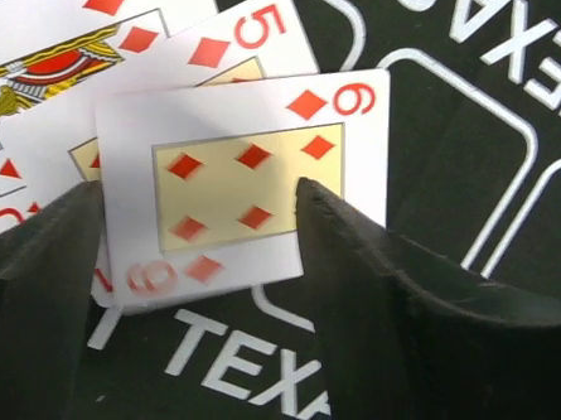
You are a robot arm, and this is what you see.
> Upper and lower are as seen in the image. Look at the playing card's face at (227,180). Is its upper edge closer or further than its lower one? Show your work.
Normal (right, down, forward): (0.36, 0.36, -0.86)
Result: Closer.
